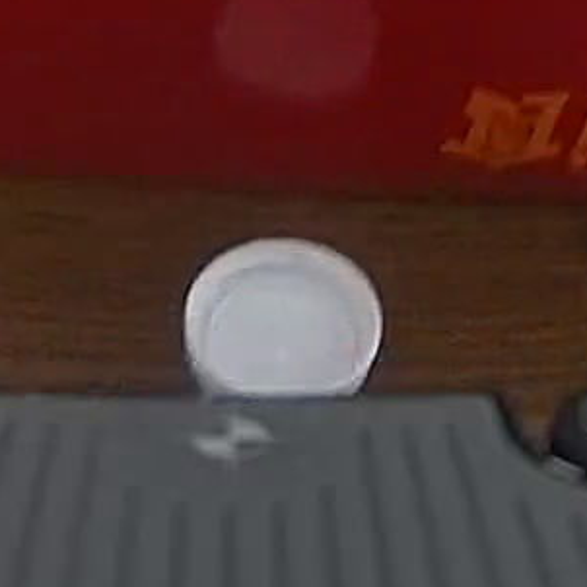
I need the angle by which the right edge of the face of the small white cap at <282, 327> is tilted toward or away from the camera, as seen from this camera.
Away by 8 degrees

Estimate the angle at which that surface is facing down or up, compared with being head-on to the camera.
Up by 29 degrees

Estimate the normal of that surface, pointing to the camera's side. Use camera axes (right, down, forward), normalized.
[0.12, -0.50, -0.85]

